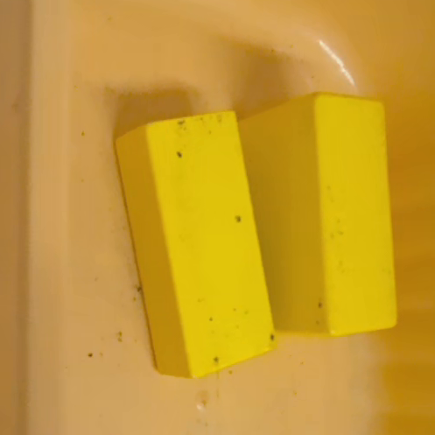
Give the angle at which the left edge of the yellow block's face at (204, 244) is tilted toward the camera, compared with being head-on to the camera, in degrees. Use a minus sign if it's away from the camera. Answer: 37
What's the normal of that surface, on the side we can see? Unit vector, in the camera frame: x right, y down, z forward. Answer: [0.61, -0.11, -0.78]
